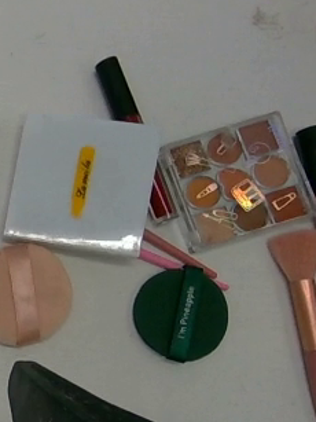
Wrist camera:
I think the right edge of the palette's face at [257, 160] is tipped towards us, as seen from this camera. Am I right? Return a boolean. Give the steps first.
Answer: Normal (right, down, forward): [0.39, -0.29, -0.88]
Result: False
